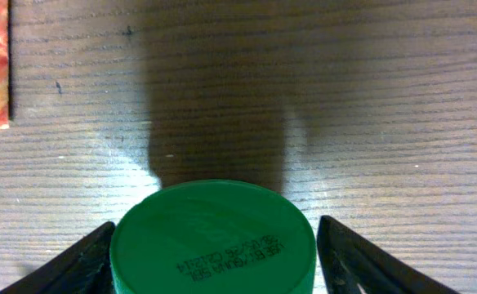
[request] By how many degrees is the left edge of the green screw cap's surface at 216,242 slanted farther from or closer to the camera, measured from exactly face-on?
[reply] 0 degrees.
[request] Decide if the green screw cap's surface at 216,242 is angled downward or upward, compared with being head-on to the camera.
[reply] Up.
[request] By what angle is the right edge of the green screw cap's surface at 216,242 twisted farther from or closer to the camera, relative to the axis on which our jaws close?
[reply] 0 degrees.
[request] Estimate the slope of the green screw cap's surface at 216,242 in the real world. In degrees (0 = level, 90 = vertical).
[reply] 78 degrees.
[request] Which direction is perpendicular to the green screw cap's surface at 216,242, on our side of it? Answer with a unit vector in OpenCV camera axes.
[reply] (0.05, -0.84, -0.54)
